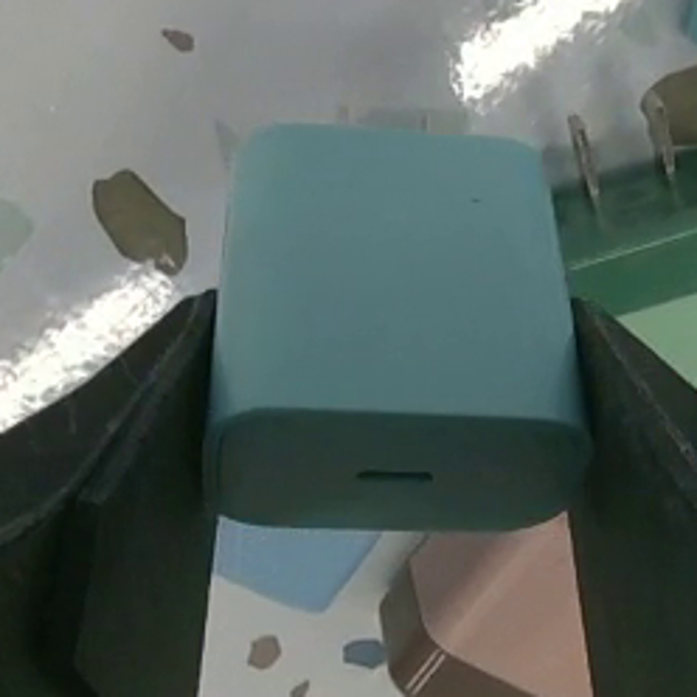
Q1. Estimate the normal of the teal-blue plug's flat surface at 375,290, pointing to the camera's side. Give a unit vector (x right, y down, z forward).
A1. (0.06, -0.59, -0.81)

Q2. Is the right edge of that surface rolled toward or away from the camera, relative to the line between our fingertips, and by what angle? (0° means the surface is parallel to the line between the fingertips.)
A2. away from the camera by 6 deg

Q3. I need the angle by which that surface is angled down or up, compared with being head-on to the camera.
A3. up by 39 deg

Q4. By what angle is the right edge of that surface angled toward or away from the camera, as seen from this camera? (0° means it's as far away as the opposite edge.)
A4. away from the camera by 6 deg

